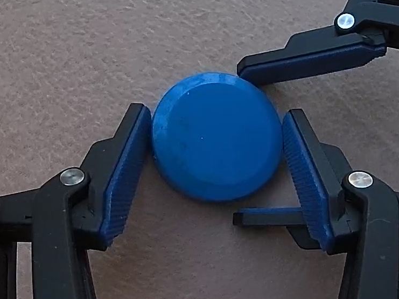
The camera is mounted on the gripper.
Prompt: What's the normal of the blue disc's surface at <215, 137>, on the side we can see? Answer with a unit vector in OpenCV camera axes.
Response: [0.10, -0.12, -0.99]

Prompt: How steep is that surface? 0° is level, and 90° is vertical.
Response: 7 degrees

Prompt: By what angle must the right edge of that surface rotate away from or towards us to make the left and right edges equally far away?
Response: turn it towards us by 8 degrees

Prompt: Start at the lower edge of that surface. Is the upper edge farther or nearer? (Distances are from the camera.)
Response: farther

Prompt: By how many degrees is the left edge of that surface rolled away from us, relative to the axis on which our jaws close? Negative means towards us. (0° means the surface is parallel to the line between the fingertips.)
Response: -8

